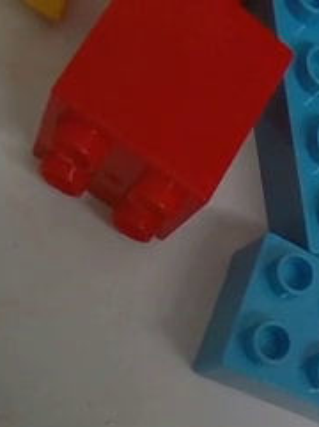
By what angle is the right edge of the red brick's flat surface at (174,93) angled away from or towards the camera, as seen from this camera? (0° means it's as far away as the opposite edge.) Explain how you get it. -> Normal (right, down, forward): (0.26, -0.26, -0.93)
Result: 18° away from the camera
